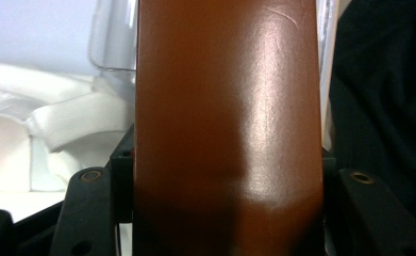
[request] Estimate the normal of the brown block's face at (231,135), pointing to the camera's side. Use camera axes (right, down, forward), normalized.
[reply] (0.04, -0.03, -1.00)
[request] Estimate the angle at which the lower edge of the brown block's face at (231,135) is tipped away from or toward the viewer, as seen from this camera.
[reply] 0 degrees
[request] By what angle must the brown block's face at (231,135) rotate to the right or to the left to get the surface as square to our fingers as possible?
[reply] turn it 2 degrees to the right
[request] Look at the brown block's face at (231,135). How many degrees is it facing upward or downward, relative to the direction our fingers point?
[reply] 19 degrees upward
